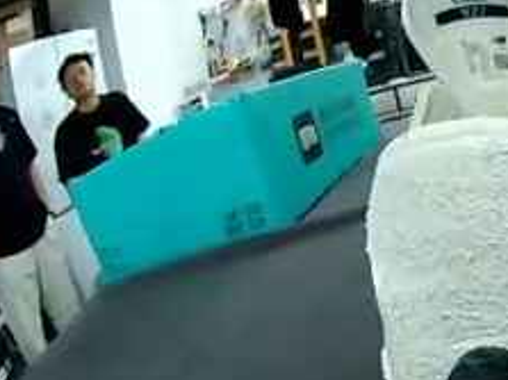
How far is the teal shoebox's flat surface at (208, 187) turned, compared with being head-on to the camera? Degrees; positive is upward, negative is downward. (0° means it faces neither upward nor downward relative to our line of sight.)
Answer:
-24
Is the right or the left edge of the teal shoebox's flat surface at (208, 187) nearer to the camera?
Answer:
right
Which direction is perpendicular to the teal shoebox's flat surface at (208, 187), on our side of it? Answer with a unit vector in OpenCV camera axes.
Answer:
(-0.47, 0.34, -0.82)
